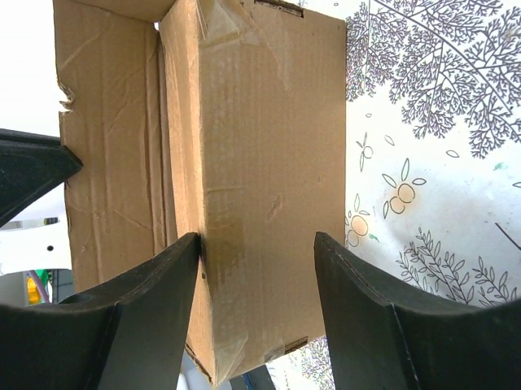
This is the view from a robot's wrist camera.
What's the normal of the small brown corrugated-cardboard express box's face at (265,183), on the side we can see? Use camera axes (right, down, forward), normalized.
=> [0.57, 0.10, -0.82]
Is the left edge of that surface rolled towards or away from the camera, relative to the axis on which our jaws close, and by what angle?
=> towards by 35°
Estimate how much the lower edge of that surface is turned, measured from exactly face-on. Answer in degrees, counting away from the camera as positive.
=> 5
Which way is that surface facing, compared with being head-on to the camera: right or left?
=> right
